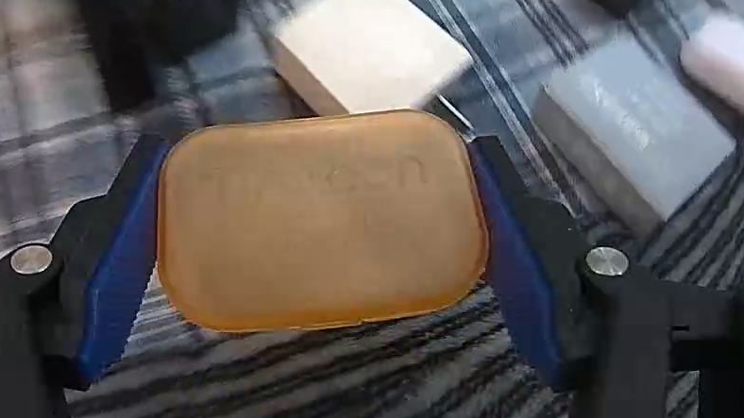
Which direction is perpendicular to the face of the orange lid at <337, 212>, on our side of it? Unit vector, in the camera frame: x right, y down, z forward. (0.10, -0.30, -0.95)
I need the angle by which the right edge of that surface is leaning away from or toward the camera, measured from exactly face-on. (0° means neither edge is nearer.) Away by 3 deg
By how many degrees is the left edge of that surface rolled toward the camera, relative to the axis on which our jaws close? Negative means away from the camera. 0
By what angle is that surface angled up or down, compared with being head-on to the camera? Up by 17 deg
